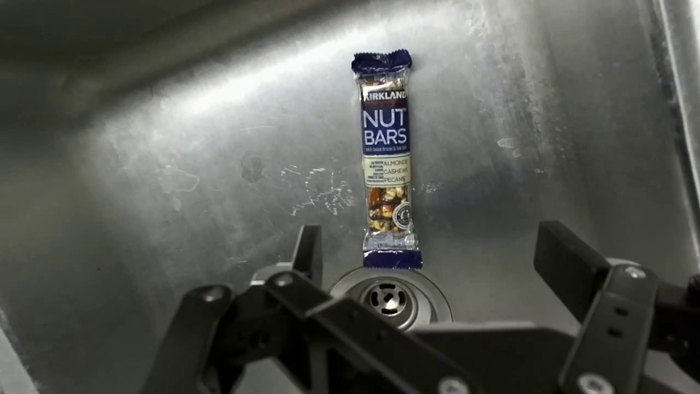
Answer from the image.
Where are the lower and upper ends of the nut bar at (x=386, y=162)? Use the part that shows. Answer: (x=390, y=269) and (x=382, y=51)
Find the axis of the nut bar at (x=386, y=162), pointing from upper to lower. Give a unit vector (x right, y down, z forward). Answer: x=0.06, y=0.97, z=0.24
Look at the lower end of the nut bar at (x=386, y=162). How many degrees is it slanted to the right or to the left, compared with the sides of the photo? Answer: 2 degrees right
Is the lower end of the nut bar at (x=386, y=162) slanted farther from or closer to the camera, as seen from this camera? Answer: farther
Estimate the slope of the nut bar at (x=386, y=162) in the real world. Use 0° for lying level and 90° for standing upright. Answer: 0 degrees
